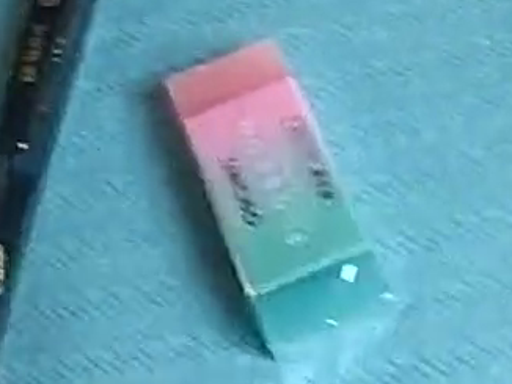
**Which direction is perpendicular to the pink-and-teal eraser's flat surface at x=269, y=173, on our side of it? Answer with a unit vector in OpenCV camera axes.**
x=-0.15, y=-0.40, z=-0.90

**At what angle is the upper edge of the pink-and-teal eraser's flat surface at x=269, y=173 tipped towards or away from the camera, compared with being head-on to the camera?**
25° away from the camera

